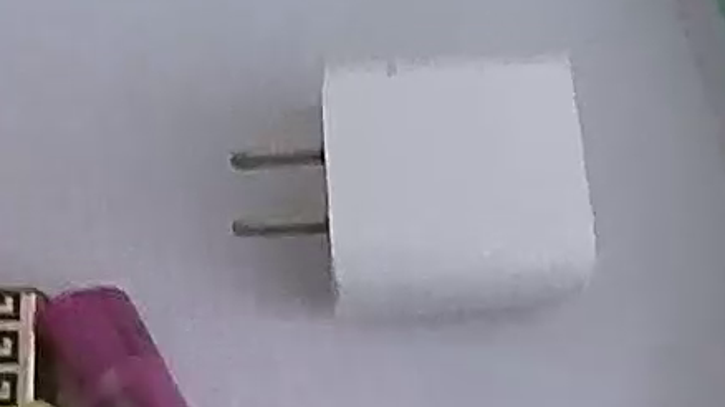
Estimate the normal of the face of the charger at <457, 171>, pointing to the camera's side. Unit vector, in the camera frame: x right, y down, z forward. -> x=0.02, y=-0.26, z=-0.97
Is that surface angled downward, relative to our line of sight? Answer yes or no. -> No
